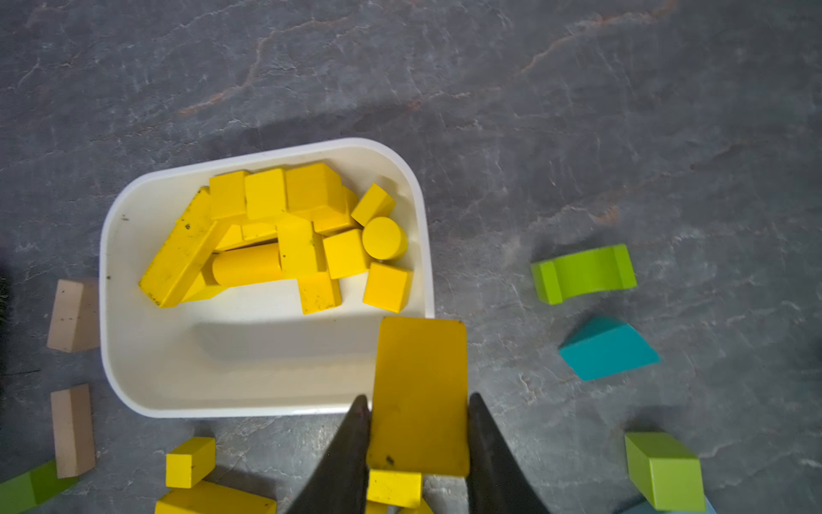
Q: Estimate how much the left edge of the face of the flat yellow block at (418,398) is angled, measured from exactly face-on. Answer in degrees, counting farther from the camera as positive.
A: 0
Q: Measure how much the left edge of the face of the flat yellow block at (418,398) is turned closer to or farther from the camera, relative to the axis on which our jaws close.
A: 1 deg farther
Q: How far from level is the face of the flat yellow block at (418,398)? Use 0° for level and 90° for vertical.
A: 23 deg
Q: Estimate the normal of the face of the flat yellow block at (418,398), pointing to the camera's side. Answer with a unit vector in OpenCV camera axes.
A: [-0.02, -0.41, -0.91]
